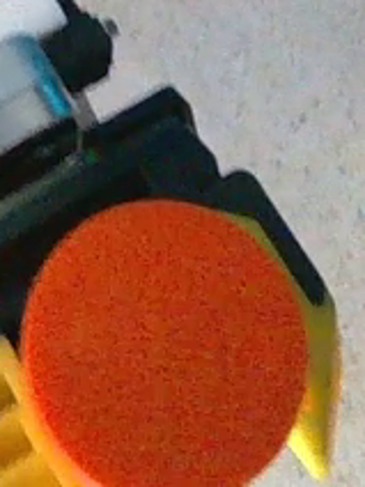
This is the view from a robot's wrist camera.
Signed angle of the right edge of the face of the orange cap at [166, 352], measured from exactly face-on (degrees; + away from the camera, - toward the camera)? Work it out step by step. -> Normal (right, down, forward): (0.08, -0.21, -0.97)
Result: 3
